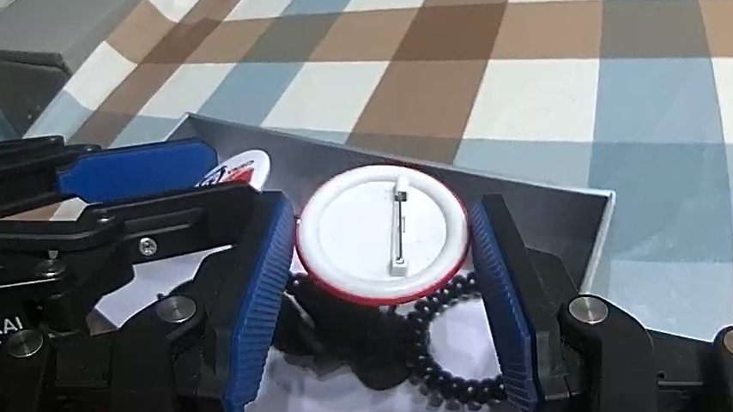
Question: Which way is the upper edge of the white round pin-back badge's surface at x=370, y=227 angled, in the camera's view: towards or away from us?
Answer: Away from us.

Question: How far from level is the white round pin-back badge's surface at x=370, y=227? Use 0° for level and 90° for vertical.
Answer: 17°.

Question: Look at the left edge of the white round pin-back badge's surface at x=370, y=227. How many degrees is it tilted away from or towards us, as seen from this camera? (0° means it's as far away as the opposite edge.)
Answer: 1° away from us.

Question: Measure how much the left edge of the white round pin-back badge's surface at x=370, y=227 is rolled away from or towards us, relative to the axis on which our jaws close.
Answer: 0°.

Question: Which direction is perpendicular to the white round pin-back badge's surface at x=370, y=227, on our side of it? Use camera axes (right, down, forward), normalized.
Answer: x=-0.01, y=-0.57, z=-0.82

